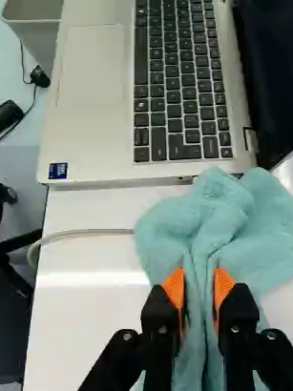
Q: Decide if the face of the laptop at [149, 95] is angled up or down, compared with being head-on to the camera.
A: up
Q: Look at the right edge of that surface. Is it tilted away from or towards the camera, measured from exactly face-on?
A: towards
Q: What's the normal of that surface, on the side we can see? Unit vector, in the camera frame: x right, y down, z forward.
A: (-0.17, -0.43, -0.89)
